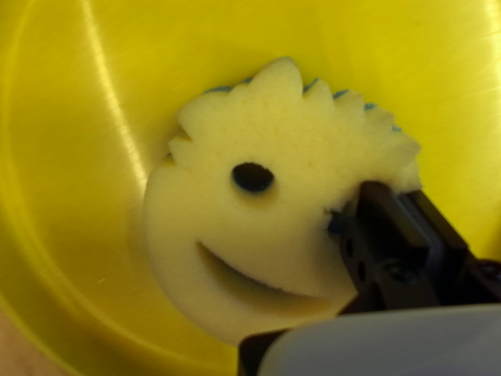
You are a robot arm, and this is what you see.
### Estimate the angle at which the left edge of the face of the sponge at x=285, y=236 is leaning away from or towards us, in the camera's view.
away by 4 deg

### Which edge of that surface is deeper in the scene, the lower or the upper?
lower

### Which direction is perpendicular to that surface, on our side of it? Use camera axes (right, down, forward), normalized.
[-0.13, 0.26, -0.96]

